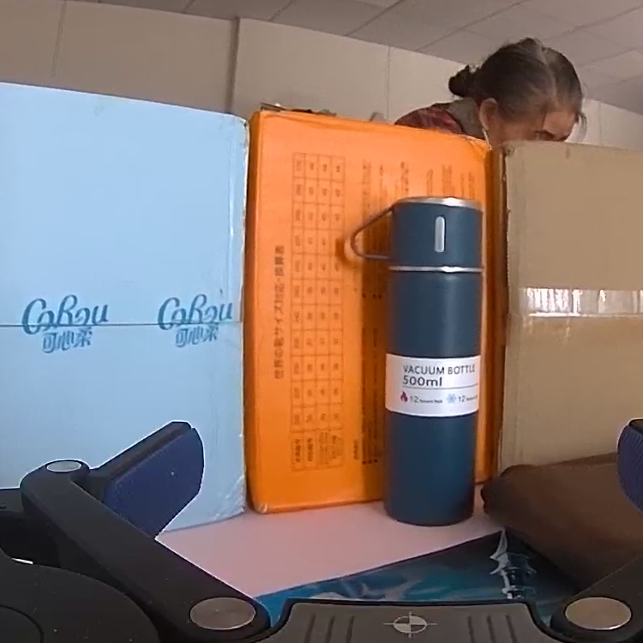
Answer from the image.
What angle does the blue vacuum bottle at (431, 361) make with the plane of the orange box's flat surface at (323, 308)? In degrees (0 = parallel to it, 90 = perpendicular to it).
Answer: 2 deg
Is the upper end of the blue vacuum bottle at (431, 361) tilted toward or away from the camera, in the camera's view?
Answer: toward the camera
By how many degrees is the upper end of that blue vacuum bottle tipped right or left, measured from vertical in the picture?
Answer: 1 deg right
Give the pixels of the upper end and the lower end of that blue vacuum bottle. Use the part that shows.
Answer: (435, 197) and (427, 525)
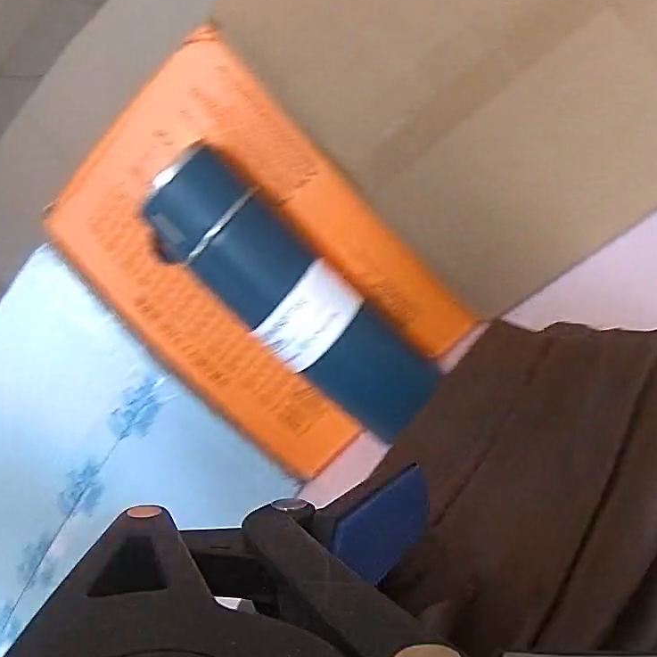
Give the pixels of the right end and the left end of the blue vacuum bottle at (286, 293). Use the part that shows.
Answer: (416, 413) and (165, 166)
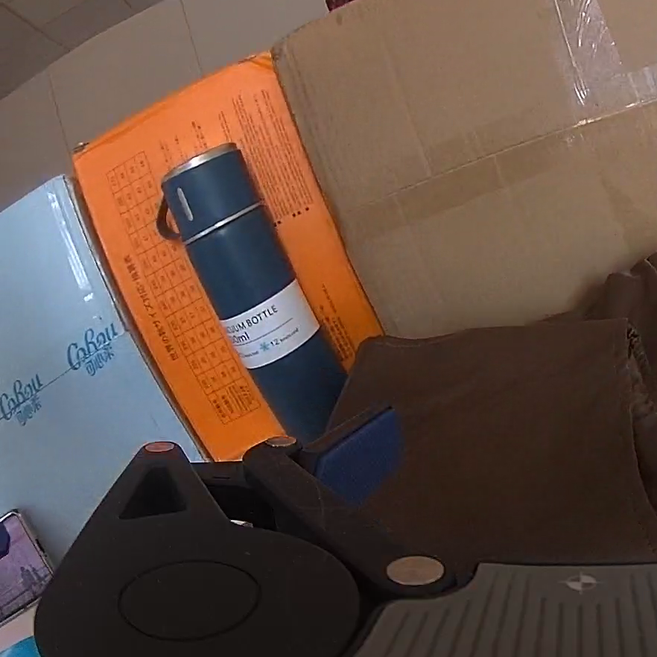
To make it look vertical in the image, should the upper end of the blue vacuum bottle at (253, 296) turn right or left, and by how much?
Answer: turn it 29 deg right
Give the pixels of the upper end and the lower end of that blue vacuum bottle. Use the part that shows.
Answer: (186, 160) and (333, 425)
